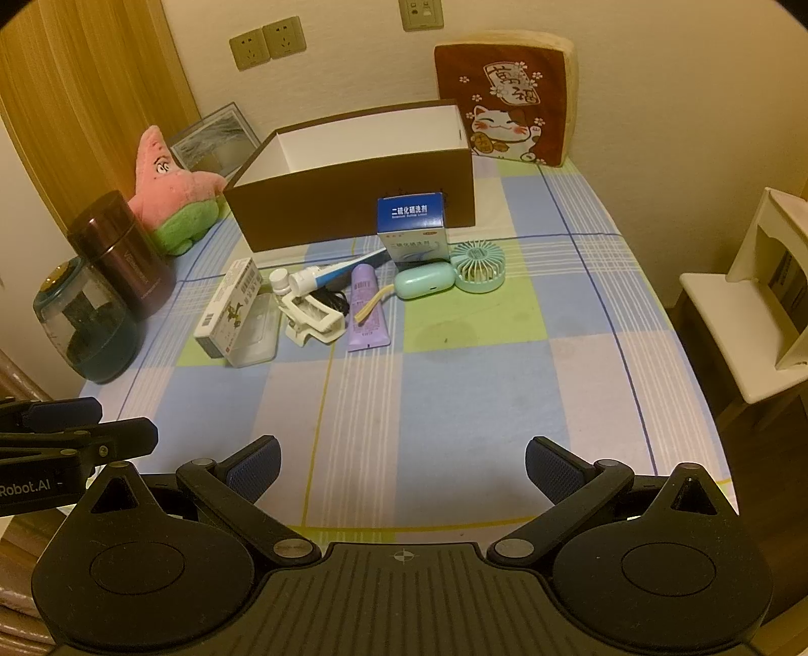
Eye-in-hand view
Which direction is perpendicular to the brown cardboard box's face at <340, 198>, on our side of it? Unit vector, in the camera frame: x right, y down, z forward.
[-0.04, 0.78, -0.63]
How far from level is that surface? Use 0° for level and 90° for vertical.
88 deg
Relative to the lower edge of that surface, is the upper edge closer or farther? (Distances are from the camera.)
closer
